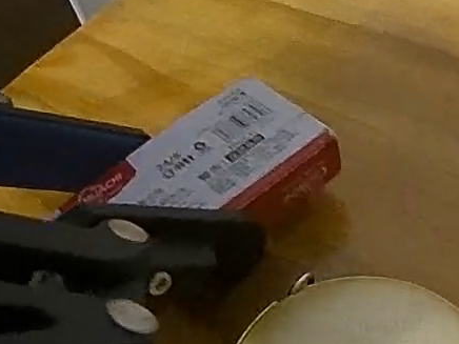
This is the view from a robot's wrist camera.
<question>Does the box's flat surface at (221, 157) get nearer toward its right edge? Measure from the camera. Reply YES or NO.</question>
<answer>YES</answer>
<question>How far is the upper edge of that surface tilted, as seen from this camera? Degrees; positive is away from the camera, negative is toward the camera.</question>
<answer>43</answer>
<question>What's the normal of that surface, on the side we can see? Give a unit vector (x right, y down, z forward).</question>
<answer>x=-0.18, y=-0.66, z=-0.73</answer>
